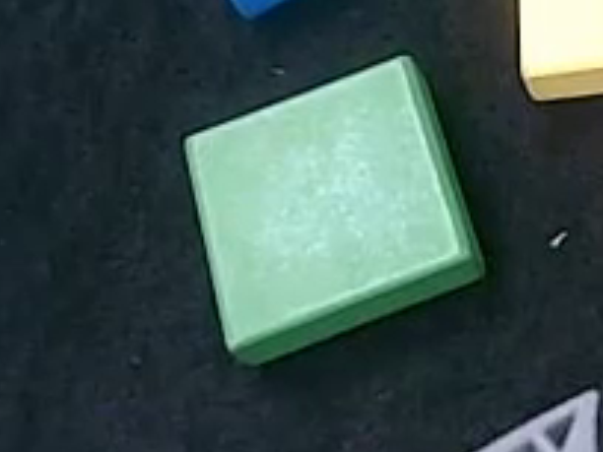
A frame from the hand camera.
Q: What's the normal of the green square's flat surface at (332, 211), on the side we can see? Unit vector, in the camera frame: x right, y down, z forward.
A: x=-0.37, y=-0.40, z=-0.84
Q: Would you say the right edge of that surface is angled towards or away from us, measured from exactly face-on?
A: Towards us.
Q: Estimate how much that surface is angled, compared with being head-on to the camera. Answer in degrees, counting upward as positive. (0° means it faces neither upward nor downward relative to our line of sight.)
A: 26
